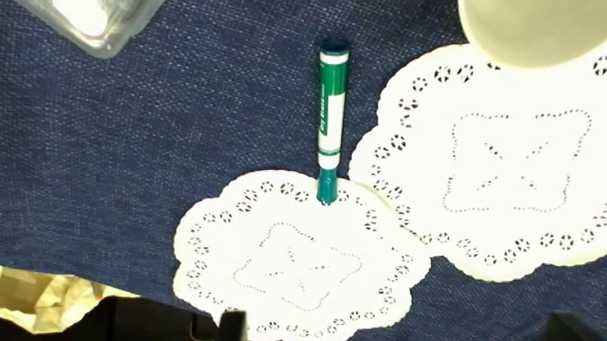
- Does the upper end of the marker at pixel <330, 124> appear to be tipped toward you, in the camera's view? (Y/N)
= Y
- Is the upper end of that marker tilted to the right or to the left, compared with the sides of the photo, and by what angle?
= to the right by 3°
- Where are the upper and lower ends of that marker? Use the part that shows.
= <335, 39> and <326, 203>
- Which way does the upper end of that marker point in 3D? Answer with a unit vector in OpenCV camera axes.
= x=0.01, y=-0.78, z=-0.62
